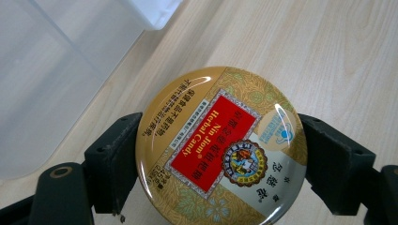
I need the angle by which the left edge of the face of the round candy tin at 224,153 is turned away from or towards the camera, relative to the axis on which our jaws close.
0 deg.
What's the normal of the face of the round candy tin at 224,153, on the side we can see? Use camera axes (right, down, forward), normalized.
(0.00, -0.20, -0.98)
